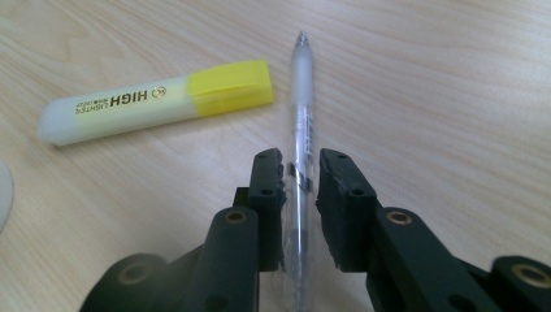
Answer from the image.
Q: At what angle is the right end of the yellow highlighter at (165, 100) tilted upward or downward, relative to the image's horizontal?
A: up by 13 deg
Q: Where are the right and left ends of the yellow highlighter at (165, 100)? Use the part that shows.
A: (269, 77) and (35, 130)
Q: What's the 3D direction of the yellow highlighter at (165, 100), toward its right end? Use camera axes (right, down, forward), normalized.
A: x=0.98, y=-0.22, z=0.01
